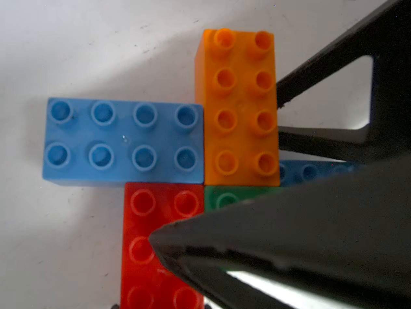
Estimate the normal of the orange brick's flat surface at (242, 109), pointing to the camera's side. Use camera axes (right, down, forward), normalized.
(0.25, -0.28, -0.93)
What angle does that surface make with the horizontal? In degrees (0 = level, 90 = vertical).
2°.
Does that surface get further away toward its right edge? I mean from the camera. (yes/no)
Yes.
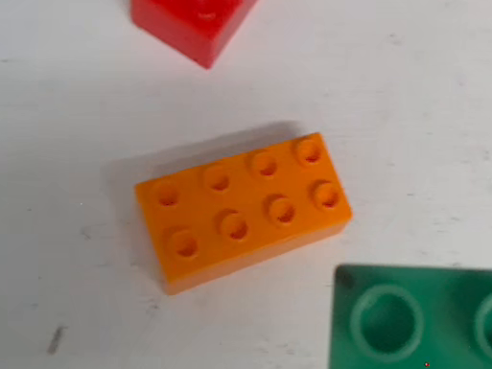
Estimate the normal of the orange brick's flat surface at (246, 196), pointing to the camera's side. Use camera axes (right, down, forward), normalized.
(0.15, -0.35, -0.92)
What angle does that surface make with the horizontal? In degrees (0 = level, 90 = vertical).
2°.
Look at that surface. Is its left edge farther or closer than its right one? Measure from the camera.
Closer.
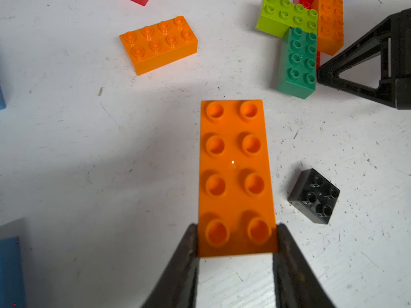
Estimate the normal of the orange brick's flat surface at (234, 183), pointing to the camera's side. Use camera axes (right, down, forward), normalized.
(-0.06, -0.25, -0.97)
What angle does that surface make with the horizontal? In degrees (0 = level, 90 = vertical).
10°.
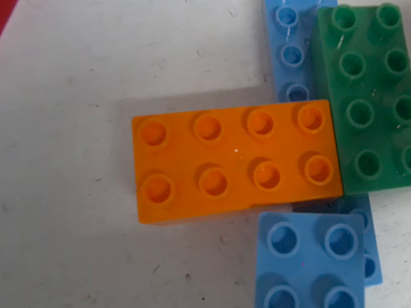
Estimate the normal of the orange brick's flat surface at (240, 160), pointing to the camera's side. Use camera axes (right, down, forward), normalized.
(-0.15, -0.22, -0.96)
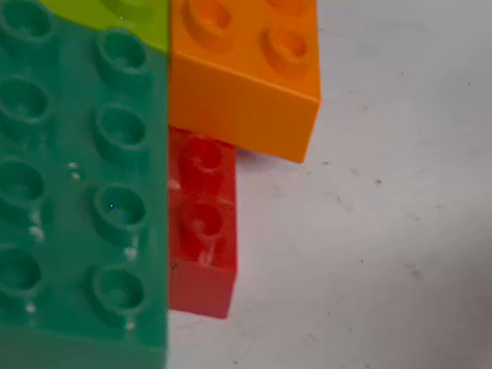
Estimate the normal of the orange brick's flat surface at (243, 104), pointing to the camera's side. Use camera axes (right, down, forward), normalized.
(-0.01, 0.73, -0.69)
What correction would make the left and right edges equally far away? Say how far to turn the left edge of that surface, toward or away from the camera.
Turn it toward the camera by 1°.
